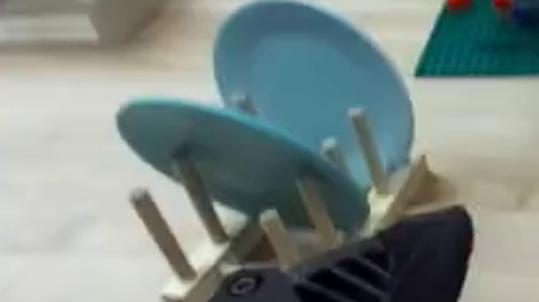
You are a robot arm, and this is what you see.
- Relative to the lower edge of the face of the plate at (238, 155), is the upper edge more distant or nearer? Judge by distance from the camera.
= nearer
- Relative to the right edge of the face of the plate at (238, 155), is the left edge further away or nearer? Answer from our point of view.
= further away
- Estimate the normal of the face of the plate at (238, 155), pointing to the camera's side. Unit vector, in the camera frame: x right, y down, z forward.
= x=-0.40, y=0.83, z=-0.39
